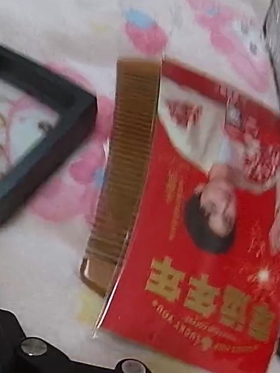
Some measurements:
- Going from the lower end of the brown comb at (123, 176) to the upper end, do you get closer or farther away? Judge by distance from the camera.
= Farther away
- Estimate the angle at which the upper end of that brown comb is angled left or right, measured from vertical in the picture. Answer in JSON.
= {"direction": "right", "degrees": 12}
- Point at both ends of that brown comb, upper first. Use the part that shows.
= (139, 56) and (91, 292)
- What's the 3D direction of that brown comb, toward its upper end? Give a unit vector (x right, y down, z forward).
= [0.18, -0.85, 0.49]
